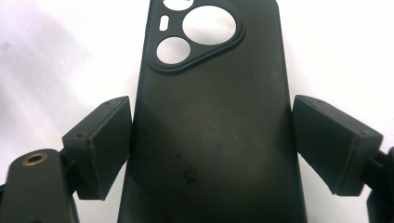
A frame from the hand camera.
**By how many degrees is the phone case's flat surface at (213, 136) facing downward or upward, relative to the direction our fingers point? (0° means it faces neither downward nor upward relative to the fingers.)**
33 degrees upward

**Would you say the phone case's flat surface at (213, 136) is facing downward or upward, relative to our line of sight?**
upward

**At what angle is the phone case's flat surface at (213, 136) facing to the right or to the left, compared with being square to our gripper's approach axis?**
3 degrees to the left

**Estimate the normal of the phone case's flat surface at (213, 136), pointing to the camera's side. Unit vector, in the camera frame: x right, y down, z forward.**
[-0.03, -0.27, -0.96]

